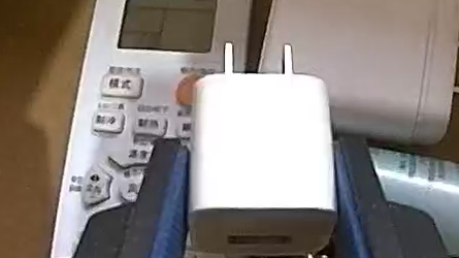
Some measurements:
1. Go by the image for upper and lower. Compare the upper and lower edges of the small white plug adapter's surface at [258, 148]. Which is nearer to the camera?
lower
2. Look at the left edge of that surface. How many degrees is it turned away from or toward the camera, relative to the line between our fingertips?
3° toward
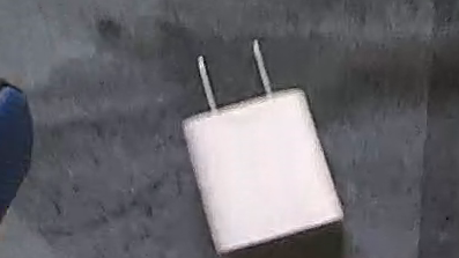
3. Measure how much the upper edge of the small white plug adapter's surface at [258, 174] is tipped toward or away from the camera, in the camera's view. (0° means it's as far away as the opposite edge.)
7° away
